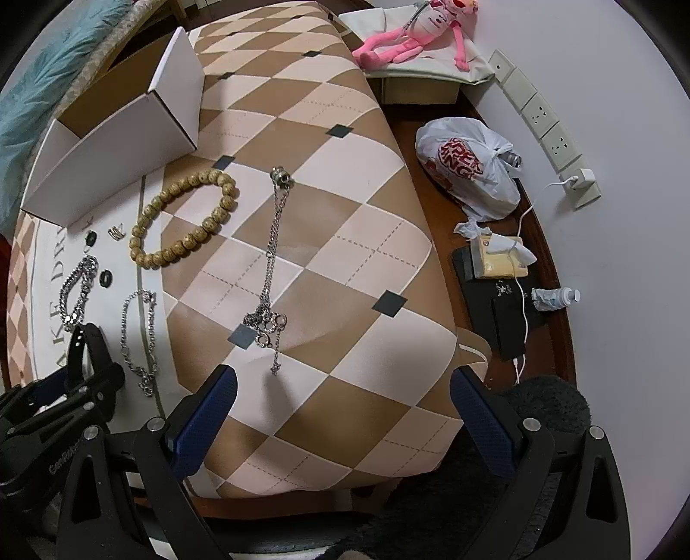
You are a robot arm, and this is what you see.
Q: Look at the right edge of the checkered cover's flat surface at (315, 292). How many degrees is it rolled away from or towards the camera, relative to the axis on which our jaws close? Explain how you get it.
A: Normal (right, down, forward): x=0.00, y=-0.17, z=-0.98
Line between the fingertips: x=1.00, y=0.00, z=0.01
Result: 0°.
